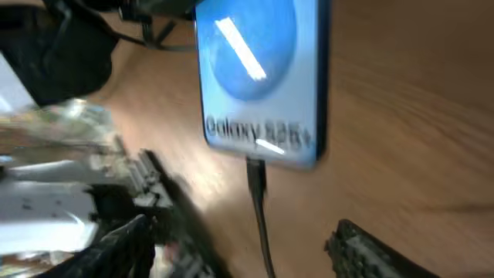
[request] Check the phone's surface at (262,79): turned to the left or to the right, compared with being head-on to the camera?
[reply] Left
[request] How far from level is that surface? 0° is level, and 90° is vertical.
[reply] 27 deg
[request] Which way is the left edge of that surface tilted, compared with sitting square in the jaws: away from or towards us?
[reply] Away
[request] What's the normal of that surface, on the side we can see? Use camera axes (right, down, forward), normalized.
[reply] [-0.65, 0.20, -0.73]
